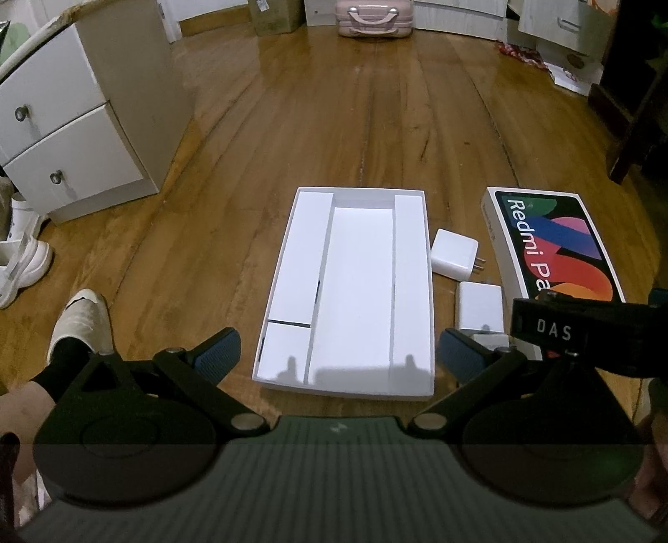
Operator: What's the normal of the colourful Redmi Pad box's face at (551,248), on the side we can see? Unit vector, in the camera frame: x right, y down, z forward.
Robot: x=-0.09, y=-0.52, z=-0.85
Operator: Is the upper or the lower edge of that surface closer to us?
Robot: Lower.
